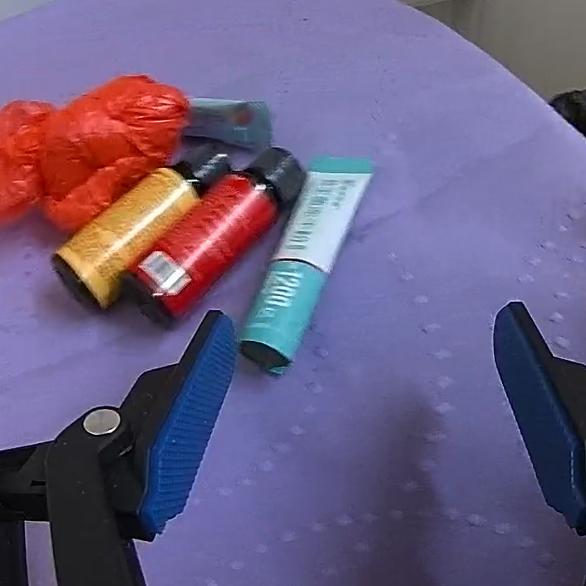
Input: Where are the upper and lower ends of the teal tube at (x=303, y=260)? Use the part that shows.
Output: (x=348, y=152) and (x=259, y=368)
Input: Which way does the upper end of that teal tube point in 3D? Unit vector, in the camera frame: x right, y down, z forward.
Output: x=0.32, y=-0.77, z=0.55
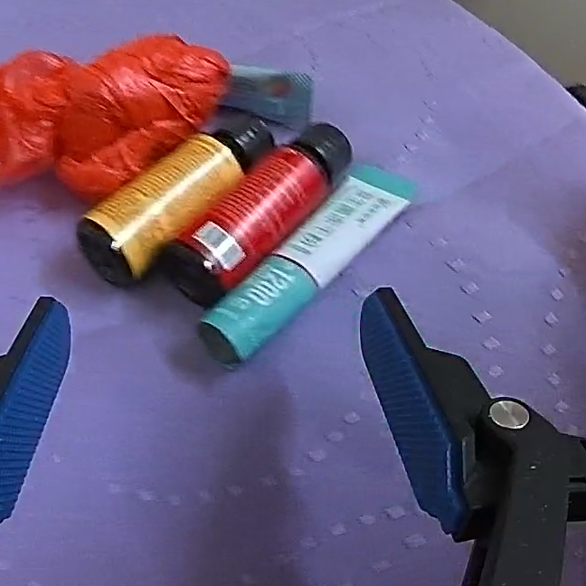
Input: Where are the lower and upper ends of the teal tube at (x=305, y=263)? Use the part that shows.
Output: (x=212, y=356) and (x=395, y=167)
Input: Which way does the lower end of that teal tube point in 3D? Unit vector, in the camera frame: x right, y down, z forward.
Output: x=-0.56, y=0.59, z=-0.58
